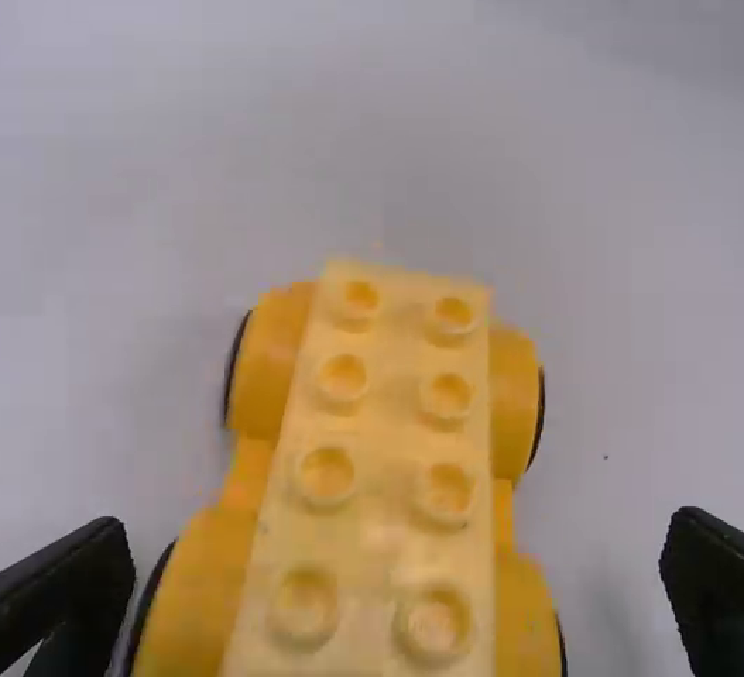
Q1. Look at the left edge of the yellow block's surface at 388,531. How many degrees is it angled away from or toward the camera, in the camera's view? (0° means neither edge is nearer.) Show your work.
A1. Normal (right, down, forward): x=0.09, y=-0.61, z=-0.79
Result: 7 degrees toward

